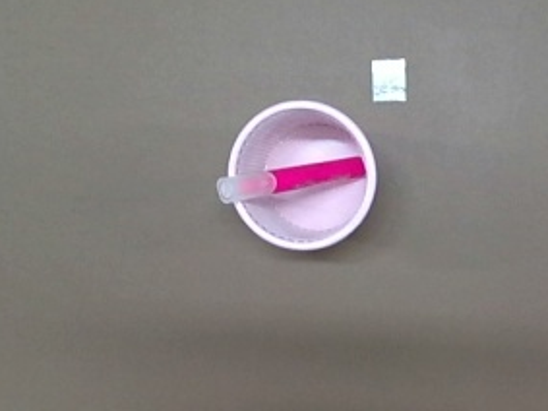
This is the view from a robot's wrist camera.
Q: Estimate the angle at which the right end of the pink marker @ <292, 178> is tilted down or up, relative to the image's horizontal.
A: 11 degrees up.
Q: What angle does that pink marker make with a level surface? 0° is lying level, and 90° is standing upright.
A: 51 degrees.
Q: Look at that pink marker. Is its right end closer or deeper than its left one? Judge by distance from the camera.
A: Deeper.
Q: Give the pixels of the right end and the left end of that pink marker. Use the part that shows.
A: <364, 164> and <218, 192>
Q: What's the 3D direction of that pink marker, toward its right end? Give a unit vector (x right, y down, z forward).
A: [0.72, -0.17, 0.67]
